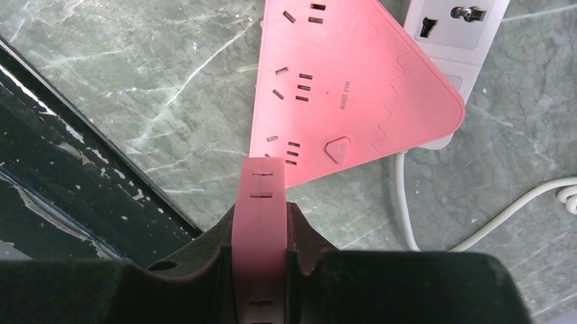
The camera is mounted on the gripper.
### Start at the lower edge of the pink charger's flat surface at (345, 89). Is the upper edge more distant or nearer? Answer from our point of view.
nearer

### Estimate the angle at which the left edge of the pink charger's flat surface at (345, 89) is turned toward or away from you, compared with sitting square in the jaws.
away by 14 deg

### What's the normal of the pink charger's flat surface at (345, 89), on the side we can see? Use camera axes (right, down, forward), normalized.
[-0.22, 0.40, -0.89]

